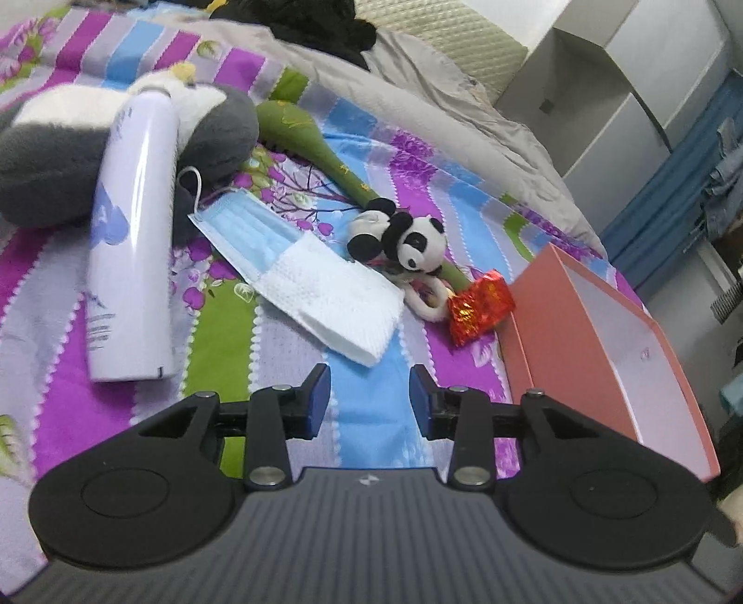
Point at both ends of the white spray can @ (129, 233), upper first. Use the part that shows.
(155, 88) and (132, 380)
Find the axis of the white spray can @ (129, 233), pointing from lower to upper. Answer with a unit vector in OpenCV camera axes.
x=-0.16, y=-0.97, z=0.16
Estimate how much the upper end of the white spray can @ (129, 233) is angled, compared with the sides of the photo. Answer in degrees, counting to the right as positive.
4
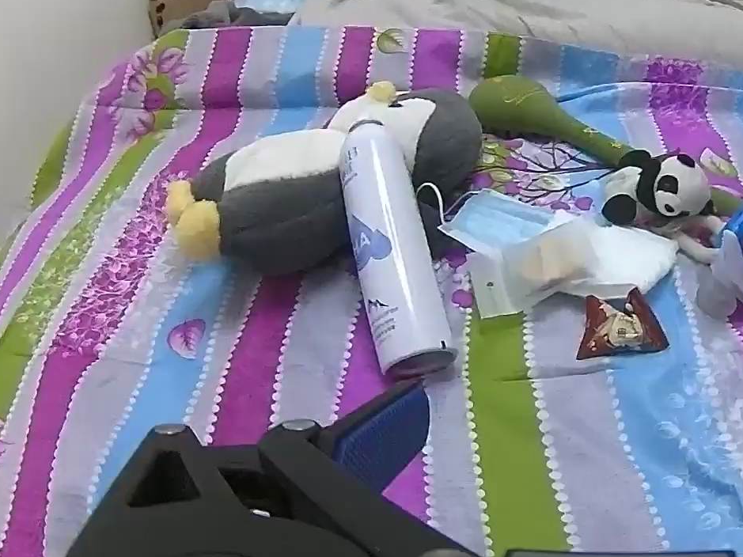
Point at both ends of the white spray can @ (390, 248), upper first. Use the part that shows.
(368, 119) and (419, 376)
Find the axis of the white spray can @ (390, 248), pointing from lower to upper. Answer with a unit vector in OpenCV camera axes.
x=-0.17, y=-0.88, z=0.44
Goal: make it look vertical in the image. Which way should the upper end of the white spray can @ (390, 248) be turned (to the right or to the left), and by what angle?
Turn it right by 11°
